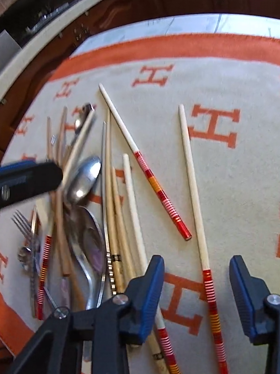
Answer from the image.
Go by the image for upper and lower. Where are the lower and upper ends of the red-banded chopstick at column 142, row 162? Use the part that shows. column 188, row 240 and column 99, row 84
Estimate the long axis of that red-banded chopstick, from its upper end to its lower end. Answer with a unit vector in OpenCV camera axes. (0.41, 0.75, -0.51)
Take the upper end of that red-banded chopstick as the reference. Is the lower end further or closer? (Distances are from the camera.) Closer.
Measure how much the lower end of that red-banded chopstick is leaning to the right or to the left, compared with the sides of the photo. To the right by 30°.
